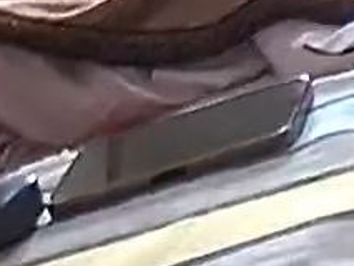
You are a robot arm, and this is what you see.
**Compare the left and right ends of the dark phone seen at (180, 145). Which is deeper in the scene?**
Left.

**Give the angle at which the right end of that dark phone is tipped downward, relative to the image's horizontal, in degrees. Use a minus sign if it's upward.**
-18

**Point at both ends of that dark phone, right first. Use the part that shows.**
(316, 102) and (47, 192)

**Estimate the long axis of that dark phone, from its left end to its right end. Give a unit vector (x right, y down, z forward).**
(0.90, -0.27, -0.36)

